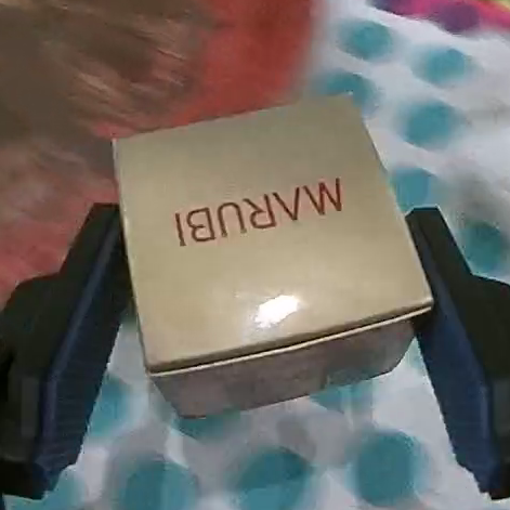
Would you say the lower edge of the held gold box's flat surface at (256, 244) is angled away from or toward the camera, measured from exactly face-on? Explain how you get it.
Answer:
Normal (right, down, forward): [-0.05, -0.37, -0.93]
Result: toward
